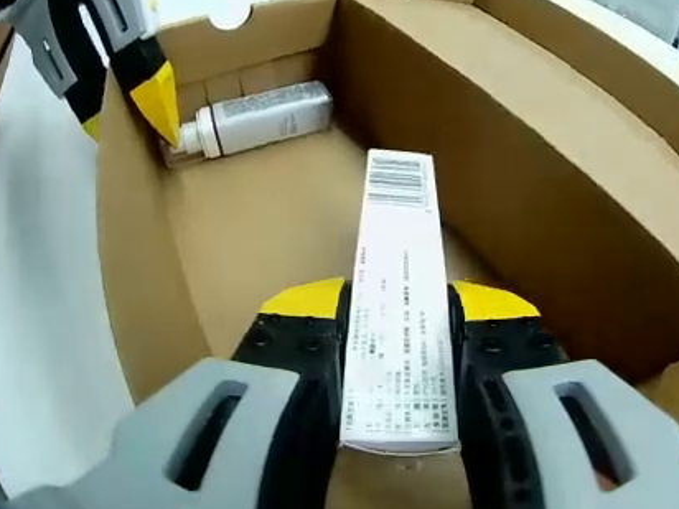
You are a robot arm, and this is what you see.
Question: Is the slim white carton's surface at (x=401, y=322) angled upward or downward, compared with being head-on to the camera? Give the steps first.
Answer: Normal (right, down, forward): (0.03, -0.62, -0.79)
Result: up

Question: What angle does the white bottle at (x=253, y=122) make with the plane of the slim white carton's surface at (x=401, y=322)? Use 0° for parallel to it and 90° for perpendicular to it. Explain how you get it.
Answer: Ends: right (x=332, y=100); left (x=175, y=145)
Axis, left to right (right, down, forward): (0.91, -0.37, 0.16)
Other normal: (0.03, -0.62, -0.79)
Result: 7 deg

